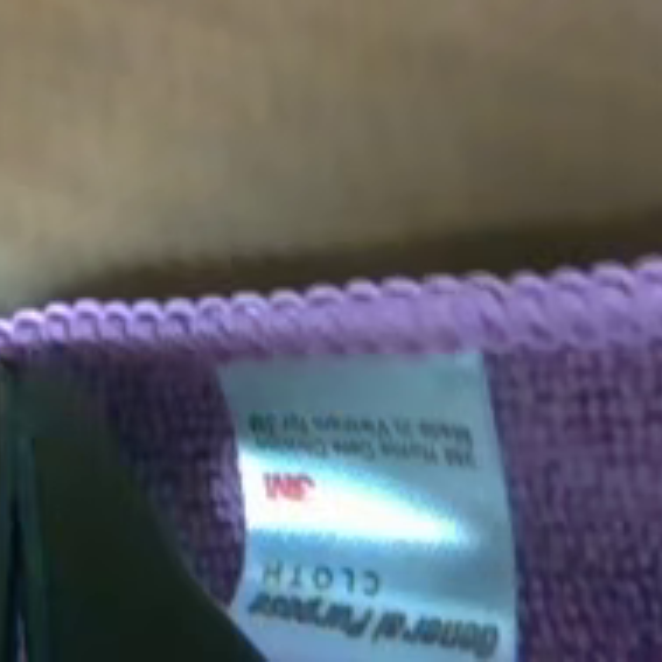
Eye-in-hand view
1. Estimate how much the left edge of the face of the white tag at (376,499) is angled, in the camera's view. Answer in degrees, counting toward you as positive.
-4
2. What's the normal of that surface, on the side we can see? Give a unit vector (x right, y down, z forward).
[-0.10, 0.01, -1.00]
